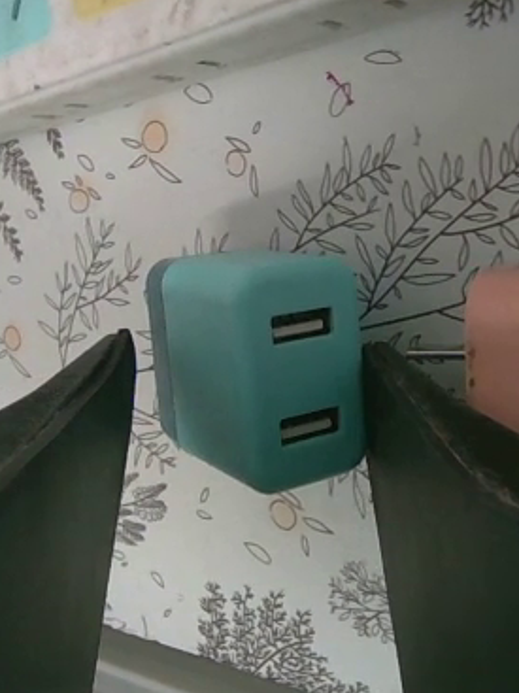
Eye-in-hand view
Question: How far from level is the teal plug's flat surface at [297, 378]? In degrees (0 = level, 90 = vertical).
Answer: 61°

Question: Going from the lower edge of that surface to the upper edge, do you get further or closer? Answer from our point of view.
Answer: Closer

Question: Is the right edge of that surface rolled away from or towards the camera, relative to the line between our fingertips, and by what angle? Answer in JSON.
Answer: {"direction": "away", "degrees": 25}

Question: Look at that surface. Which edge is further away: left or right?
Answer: Right

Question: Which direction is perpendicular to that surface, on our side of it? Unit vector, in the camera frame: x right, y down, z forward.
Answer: (0.42, 0.15, -0.90)

